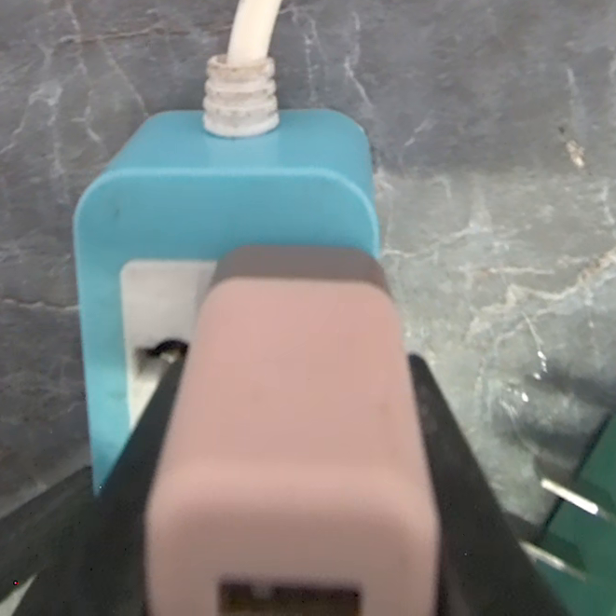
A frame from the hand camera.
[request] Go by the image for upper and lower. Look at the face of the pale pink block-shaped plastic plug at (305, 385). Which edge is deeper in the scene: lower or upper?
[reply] upper
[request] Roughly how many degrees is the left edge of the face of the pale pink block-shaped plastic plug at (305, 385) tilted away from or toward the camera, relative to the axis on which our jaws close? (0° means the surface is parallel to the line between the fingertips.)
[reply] 1 deg toward
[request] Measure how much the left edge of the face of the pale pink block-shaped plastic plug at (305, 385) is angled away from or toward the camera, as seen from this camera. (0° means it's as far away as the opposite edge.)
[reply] 2 deg toward
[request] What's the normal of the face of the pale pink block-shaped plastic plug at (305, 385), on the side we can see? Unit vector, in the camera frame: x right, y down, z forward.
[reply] (0.03, -0.86, -0.51)
